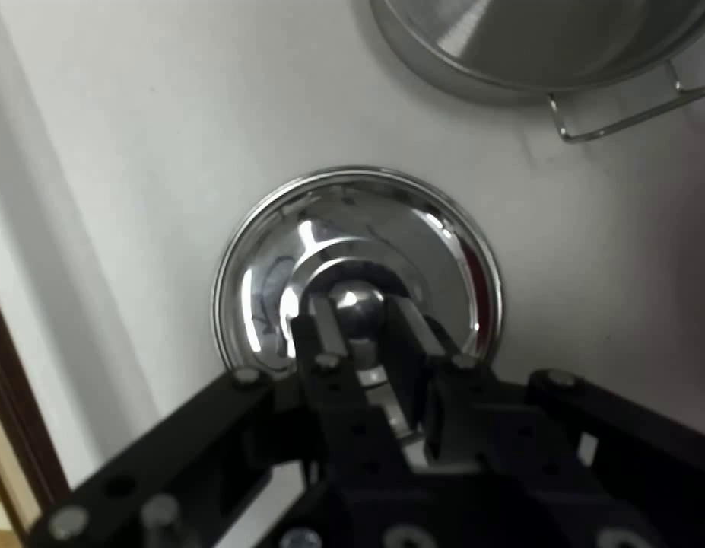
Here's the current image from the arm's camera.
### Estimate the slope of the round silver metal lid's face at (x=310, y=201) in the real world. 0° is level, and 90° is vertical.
1 degree

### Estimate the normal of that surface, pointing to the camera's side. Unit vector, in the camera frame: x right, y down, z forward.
[0.05, -0.01, -1.00]

